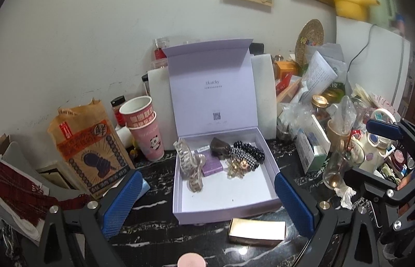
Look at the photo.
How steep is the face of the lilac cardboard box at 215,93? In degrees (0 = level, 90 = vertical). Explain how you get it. Normal (right, down, forward): x=0.01, y=0.23, z=-0.97
Up: x=-0.11, y=-0.77, z=-0.63
Result: 65 deg.
